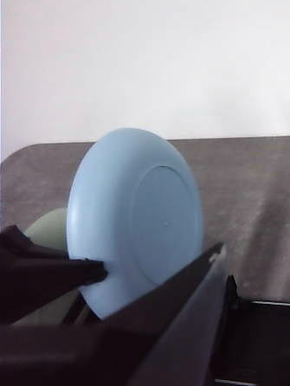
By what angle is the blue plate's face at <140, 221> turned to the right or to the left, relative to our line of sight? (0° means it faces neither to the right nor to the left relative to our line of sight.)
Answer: right by 51 degrees
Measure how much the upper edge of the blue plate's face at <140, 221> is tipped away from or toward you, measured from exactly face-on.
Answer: away by 2 degrees
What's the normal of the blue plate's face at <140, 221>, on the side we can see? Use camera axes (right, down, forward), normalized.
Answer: (0.79, -0.06, -0.61)
